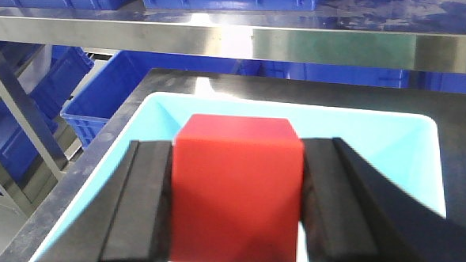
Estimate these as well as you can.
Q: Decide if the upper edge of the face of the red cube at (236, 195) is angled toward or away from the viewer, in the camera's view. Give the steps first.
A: Normal (right, down, forward): x=0.00, y=0.35, z=-0.94
Result: toward
